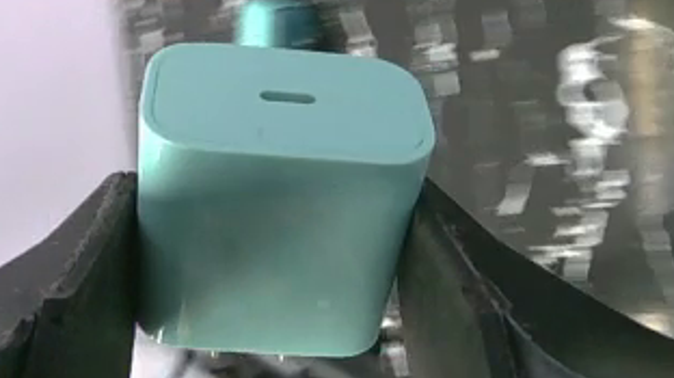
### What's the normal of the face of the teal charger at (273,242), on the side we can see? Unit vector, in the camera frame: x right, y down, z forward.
x=0.06, y=0.65, z=-0.76

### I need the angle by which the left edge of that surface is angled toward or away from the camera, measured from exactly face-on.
0°

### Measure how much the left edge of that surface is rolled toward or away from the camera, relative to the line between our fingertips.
1° toward

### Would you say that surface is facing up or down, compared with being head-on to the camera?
down

